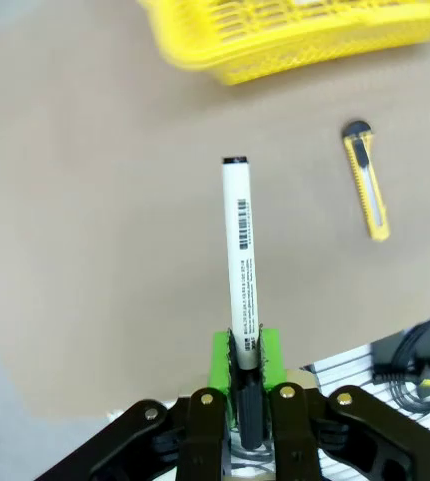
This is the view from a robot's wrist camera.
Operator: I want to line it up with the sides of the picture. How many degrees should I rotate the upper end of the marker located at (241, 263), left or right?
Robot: Turn it 5 degrees right
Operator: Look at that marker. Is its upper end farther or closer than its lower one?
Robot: Closer
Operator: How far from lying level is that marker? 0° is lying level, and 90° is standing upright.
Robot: 2 degrees
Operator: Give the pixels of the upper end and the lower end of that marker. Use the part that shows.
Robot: (232, 157) and (249, 369)
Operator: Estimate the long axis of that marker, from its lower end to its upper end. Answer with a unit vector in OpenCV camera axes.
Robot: (-0.09, -0.98, -0.17)
